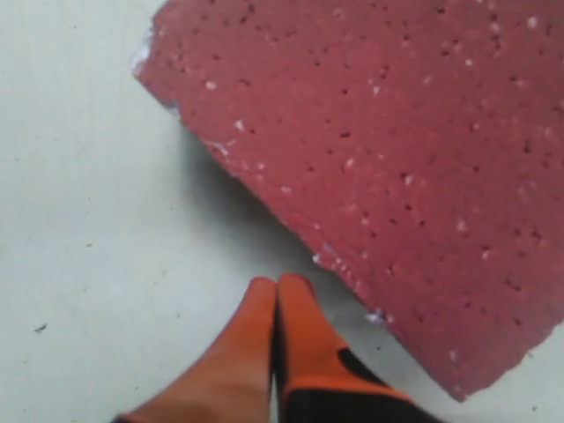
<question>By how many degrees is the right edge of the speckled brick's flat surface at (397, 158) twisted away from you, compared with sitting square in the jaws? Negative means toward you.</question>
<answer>-4</answer>
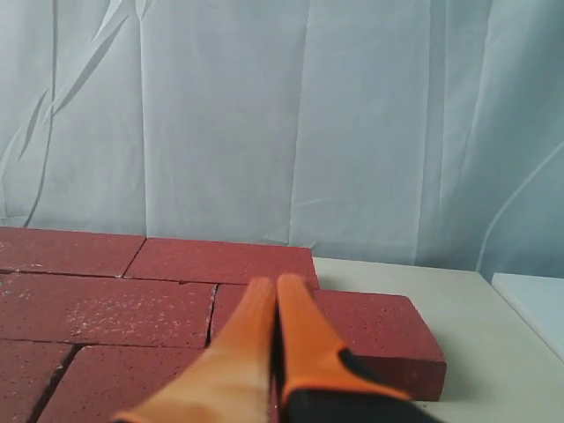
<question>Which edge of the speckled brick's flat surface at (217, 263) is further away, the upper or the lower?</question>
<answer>upper</answer>
